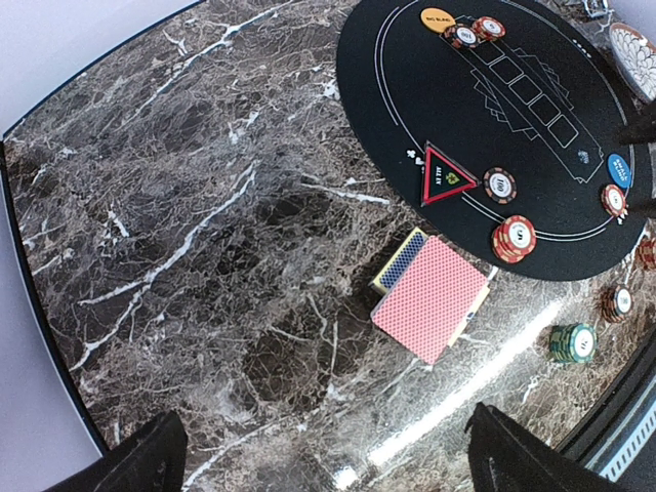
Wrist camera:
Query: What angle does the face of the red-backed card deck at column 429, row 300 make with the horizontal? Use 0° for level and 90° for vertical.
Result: 1 deg
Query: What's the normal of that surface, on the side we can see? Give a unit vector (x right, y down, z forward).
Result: x=0.05, y=-0.21, z=-0.98
